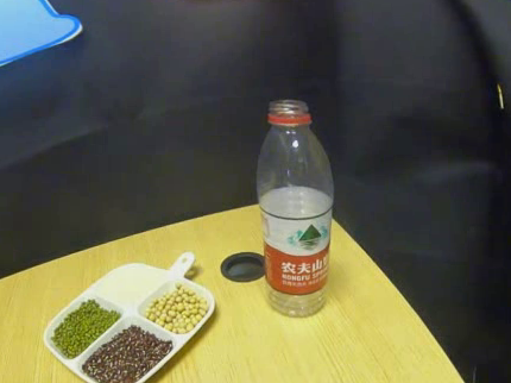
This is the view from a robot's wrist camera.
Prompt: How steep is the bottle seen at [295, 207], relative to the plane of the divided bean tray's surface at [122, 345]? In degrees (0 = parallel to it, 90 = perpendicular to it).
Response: 74 deg

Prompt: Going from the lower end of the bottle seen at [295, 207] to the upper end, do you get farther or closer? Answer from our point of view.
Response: Closer

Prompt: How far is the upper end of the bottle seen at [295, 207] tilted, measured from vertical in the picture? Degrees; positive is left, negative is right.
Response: 3

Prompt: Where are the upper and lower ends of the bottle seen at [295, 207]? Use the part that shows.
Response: [284, 100] and [296, 316]

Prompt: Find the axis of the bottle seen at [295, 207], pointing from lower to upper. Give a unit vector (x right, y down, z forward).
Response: x=-0.07, y=-0.98, z=-0.18

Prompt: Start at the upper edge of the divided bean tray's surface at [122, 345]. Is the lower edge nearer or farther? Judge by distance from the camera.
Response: Nearer

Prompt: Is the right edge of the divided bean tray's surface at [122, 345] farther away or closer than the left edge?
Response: Closer

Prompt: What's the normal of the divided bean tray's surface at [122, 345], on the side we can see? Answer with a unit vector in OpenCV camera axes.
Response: x=-0.13, y=-0.89, z=-0.44

